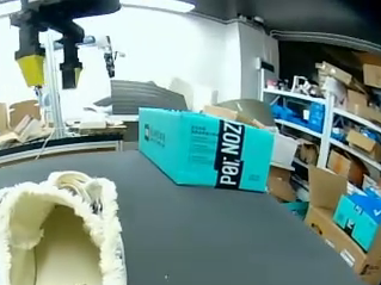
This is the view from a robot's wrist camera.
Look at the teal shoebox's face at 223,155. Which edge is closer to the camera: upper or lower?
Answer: the upper edge
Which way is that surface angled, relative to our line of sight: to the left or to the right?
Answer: to the right
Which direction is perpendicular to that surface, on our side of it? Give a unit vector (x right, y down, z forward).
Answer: x=0.39, y=0.19, z=-0.90
